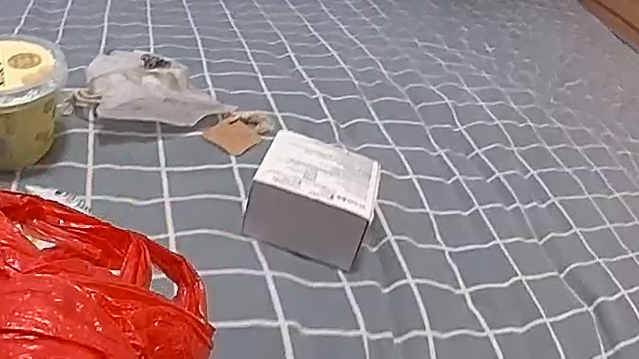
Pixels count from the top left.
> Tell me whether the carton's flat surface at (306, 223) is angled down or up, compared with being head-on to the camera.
Down
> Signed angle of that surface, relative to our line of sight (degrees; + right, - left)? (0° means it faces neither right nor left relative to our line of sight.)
-11
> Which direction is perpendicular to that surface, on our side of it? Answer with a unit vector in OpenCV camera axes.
[-0.15, 0.41, -0.90]
